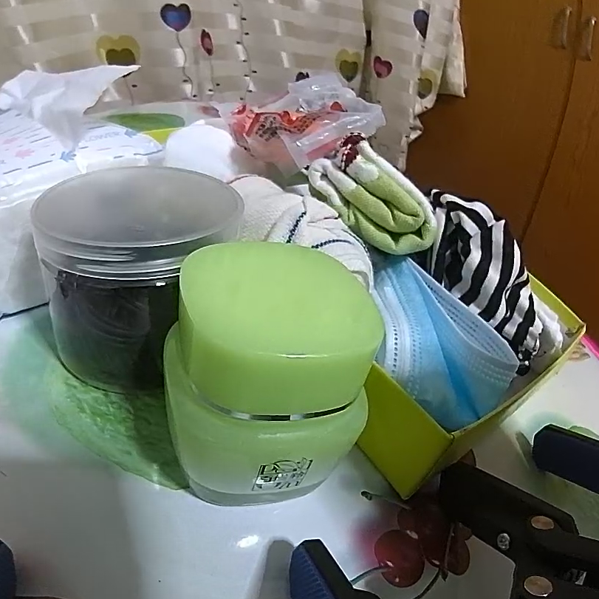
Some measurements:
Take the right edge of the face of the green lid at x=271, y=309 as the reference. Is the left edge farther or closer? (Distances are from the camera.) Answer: closer
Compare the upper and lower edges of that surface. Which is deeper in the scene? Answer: upper
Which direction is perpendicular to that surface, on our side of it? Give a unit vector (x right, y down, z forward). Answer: (0.20, -0.80, -0.57)
